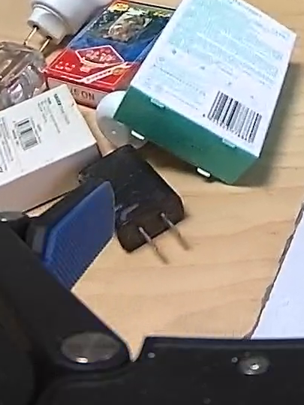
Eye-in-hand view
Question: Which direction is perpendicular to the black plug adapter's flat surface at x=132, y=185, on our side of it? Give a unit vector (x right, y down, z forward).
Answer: x=-0.19, y=-0.62, z=-0.76

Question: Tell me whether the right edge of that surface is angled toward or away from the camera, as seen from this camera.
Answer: toward

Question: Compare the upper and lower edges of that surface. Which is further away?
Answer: upper

